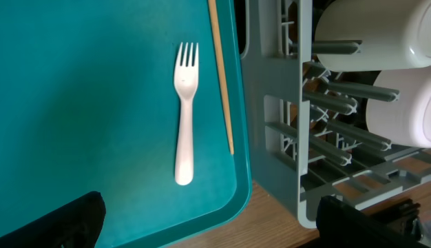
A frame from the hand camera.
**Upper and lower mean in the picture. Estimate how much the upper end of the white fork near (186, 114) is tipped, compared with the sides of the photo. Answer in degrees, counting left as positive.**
-1

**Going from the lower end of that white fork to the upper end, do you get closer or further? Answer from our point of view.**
Closer

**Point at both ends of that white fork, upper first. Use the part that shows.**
(187, 43) and (184, 184)

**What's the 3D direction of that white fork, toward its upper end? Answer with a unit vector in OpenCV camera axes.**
[0.05, -0.96, -0.28]

